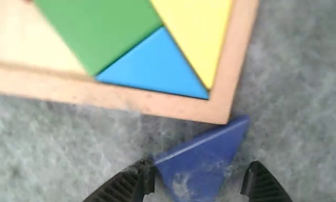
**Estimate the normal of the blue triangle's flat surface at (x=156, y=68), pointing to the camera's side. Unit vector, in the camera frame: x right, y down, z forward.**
[0.02, 0.21, -0.98]

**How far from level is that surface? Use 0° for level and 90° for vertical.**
1°

